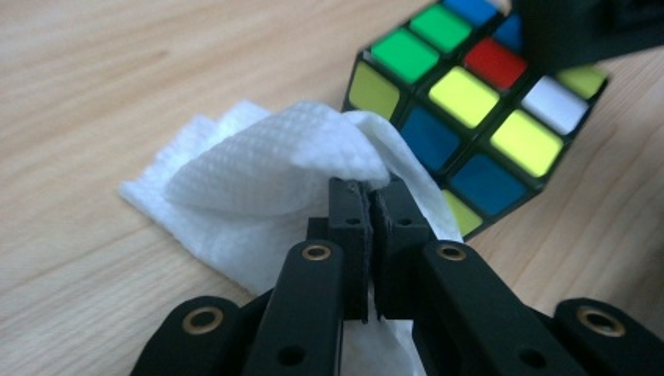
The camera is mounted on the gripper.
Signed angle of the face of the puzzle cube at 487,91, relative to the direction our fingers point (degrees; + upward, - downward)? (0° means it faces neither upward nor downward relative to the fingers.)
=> 44
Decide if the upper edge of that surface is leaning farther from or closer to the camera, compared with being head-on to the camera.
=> farther from the camera
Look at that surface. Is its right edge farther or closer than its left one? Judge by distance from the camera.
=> farther
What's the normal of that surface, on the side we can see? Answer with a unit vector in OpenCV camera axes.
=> (0.12, -0.44, -0.89)
